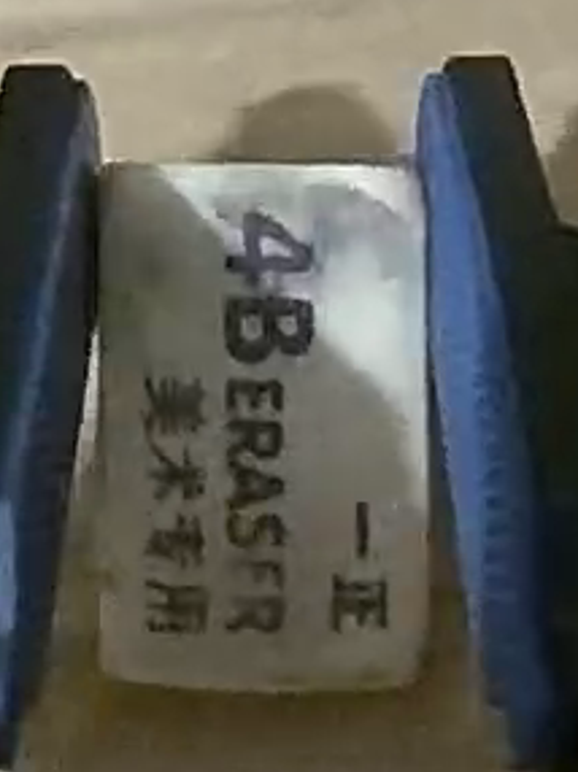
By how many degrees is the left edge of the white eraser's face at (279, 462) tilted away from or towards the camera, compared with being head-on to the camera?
towards by 6°
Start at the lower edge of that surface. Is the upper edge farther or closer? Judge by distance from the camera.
closer
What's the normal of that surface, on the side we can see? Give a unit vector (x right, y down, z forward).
(0.12, 0.09, -0.99)
